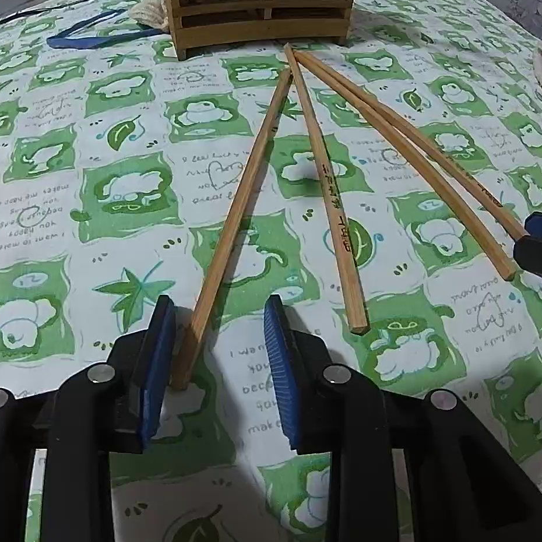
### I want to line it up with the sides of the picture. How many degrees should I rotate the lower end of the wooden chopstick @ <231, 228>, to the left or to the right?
turn it right by 19 degrees

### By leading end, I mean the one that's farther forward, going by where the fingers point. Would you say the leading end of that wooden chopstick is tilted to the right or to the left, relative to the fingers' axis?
right

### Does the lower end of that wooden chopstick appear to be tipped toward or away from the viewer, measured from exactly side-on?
toward

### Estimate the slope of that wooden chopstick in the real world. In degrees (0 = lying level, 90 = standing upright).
0 degrees

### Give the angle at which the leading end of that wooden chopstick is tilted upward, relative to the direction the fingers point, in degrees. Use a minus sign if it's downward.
38

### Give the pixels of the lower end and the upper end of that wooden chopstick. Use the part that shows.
<173, 388> and <287, 67>

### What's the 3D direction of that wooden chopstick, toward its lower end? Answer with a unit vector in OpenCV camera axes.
(-0.22, 0.85, -0.48)

